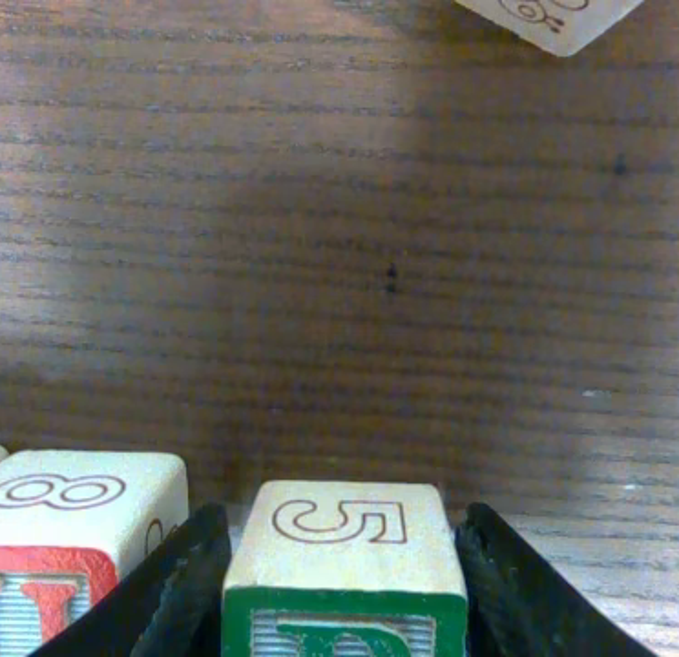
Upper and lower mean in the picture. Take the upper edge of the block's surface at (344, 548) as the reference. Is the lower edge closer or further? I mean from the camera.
closer
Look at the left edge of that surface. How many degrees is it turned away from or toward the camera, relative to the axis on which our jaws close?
0 degrees
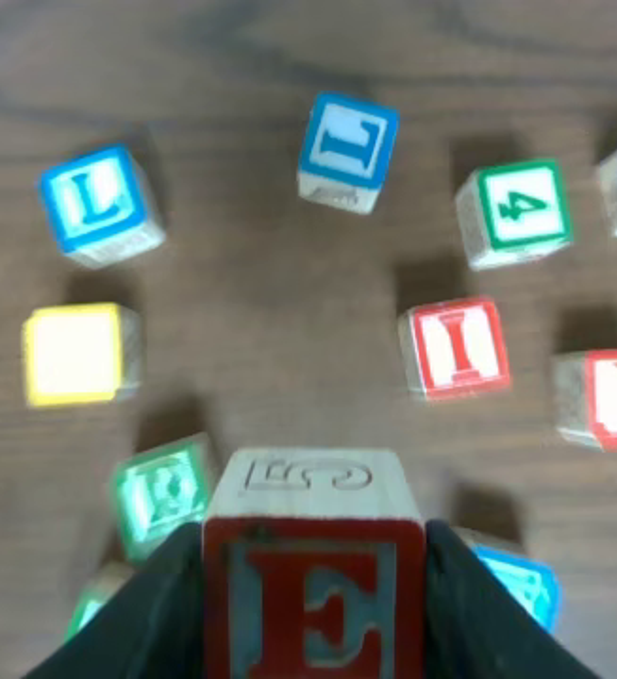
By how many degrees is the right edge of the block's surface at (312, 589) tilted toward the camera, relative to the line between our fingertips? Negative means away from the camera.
3
